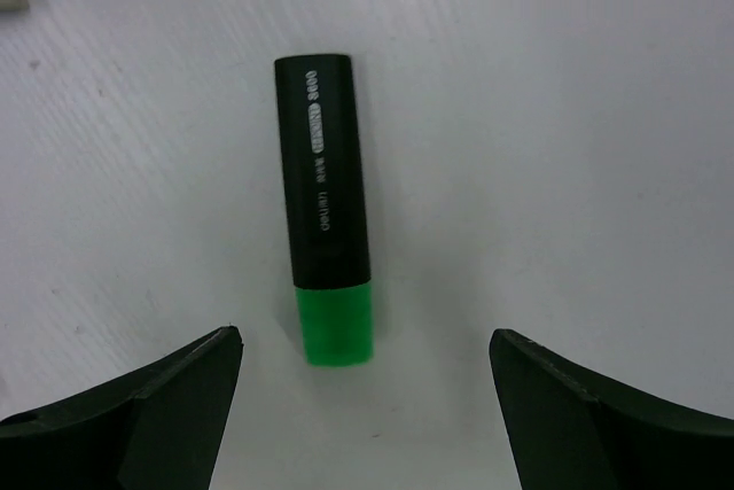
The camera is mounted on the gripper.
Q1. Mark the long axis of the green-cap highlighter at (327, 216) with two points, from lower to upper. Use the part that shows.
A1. (343, 365) and (310, 55)

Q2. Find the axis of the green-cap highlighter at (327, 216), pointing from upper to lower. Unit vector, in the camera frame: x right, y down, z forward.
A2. x=0.08, y=0.97, z=0.24

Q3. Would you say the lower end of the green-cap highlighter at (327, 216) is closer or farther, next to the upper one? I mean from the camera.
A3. Farther.

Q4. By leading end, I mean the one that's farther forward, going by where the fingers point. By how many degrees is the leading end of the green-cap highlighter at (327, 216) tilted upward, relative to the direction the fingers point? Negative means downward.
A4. 59

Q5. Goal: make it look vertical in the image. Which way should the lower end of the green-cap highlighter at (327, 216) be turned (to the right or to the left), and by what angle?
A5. Turn it 6 degrees left.

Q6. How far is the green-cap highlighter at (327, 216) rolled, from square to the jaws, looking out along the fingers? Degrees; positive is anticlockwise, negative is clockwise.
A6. 5

